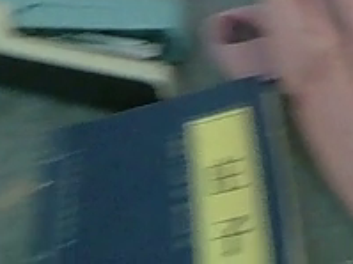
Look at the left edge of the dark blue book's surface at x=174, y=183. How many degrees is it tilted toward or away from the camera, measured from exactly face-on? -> 22° away
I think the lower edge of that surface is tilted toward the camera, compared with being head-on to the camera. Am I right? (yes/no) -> yes
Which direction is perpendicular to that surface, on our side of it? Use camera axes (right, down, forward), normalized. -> x=-0.34, y=-0.44, z=-0.83
